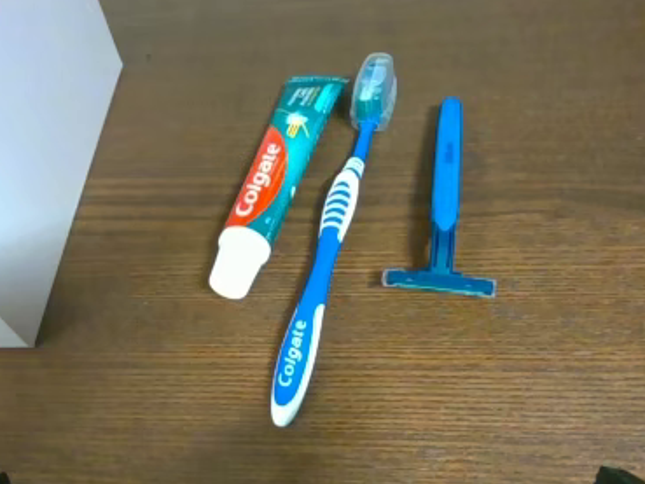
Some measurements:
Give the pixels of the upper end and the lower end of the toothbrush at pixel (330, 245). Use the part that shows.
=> (389, 55) and (274, 424)
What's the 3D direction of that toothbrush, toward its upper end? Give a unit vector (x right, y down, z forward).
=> (0.25, -0.78, 0.58)
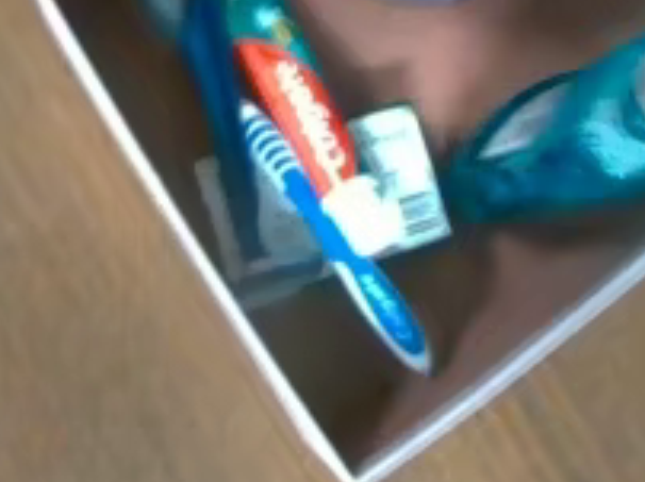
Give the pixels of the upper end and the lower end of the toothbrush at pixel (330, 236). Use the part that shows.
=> (237, 106) and (429, 371)
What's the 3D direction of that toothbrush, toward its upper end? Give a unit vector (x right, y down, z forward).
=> (-0.59, -0.80, 0.14)
